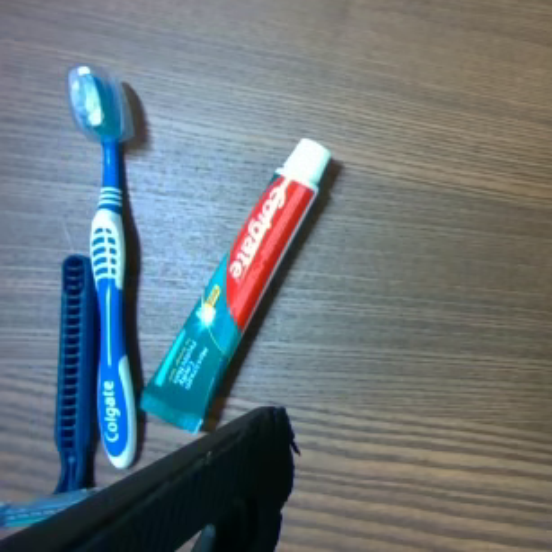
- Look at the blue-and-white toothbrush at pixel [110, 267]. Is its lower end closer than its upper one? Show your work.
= Ends: lower [115, 470]; upper [105, 68]
Axis, upper to lower (right, down, forward): x=0.09, y=0.98, z=-0.18
Result: yes
